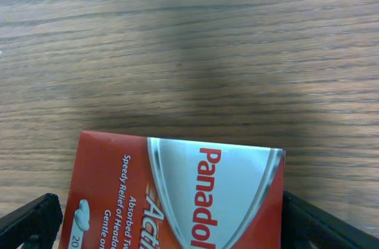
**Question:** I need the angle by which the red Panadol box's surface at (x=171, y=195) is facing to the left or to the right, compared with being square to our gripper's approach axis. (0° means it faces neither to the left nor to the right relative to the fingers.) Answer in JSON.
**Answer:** {"direction": "left", "degrees": 12}

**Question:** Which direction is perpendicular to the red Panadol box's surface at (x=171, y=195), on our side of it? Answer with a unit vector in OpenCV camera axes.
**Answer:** (-0.05, -0.15, -0.99)

